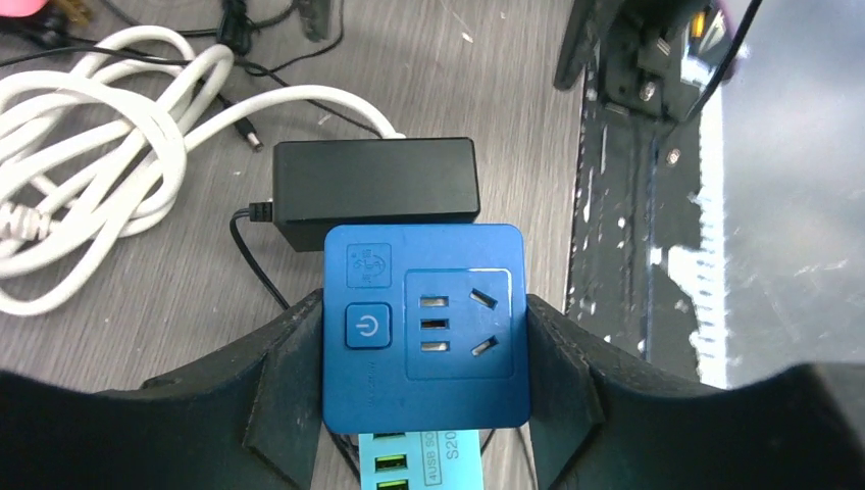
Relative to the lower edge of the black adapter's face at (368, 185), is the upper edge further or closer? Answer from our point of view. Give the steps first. Normal (right, down, forward): (0.09, -0.20, -0.98)
Result: Further
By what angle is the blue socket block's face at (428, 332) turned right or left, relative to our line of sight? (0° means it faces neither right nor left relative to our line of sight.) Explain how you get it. Normal (right, down, forward): (0.05, -0.16, -0.99)
Result: 2 degrees right
